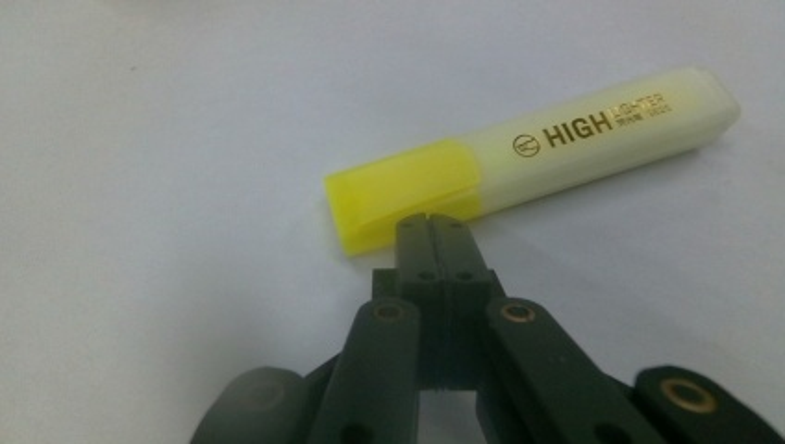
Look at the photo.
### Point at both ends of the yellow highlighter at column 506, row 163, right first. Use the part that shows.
column 736, row 96 and column 332, row 213

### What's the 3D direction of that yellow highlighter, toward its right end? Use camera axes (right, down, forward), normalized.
x=0.96, y=-0.28, z=0.03

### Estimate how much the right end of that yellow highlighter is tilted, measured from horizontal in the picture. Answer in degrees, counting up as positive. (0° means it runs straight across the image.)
16

